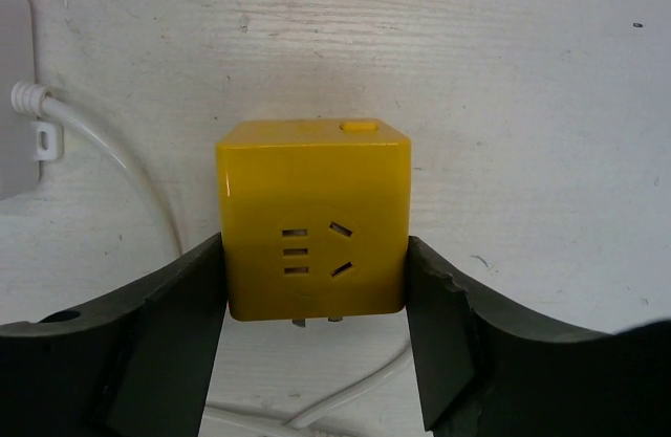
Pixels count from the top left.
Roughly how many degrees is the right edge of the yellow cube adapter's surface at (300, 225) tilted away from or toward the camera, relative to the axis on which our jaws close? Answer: away by 5°
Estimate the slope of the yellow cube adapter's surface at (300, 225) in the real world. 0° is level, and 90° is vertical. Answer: 1°
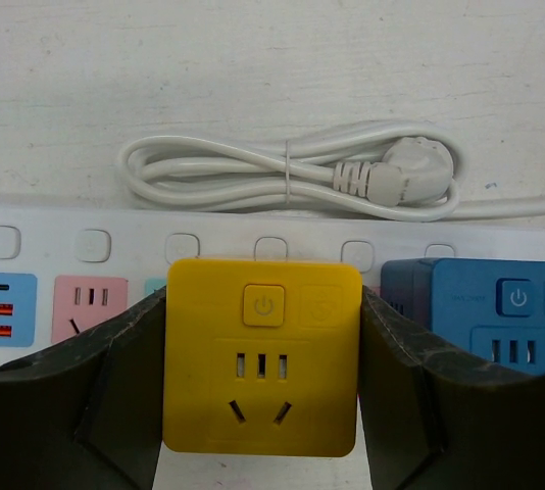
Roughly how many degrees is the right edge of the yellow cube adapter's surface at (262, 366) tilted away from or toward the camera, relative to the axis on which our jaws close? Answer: away by 2°
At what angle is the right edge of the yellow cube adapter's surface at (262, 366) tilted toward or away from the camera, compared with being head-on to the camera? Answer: toward by 1°
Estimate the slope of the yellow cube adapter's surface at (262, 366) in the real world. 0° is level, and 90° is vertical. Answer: 3°
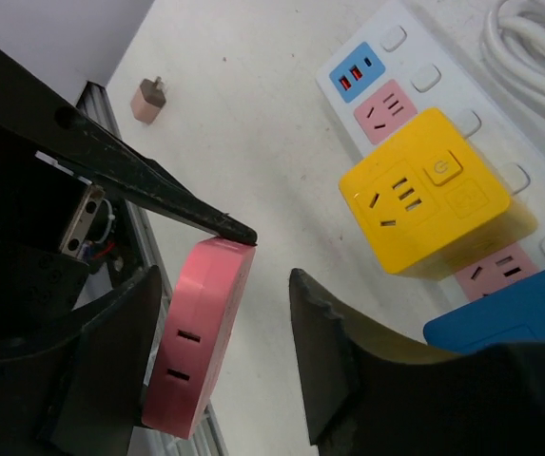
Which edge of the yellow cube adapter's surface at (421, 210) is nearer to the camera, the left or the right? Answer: right
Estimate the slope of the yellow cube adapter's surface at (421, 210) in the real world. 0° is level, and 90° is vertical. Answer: 2°
